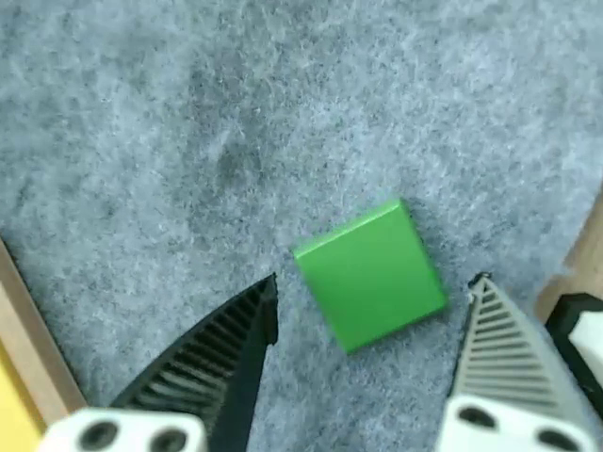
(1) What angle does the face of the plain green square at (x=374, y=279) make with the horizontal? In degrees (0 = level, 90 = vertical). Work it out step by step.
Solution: Normal (right, down, forward): (-0.09, 0.13, -0.99)
Up: (-0.08, 0.10, -0.99)
Result: 2°
